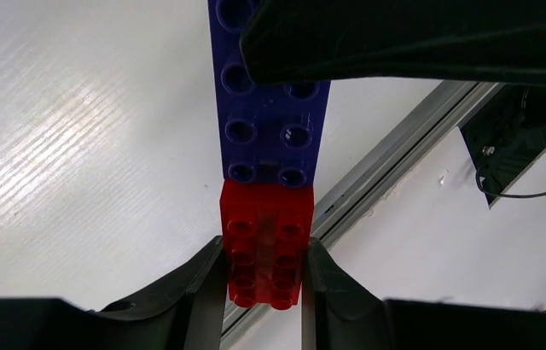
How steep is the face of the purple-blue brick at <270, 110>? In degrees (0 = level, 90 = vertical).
33°
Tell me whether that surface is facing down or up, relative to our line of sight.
down
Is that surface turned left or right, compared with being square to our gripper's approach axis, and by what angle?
left by 2°
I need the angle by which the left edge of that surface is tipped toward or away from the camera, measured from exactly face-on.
away by 3°
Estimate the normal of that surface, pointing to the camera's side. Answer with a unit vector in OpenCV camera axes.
[-0.04, 0.59, -0.81]
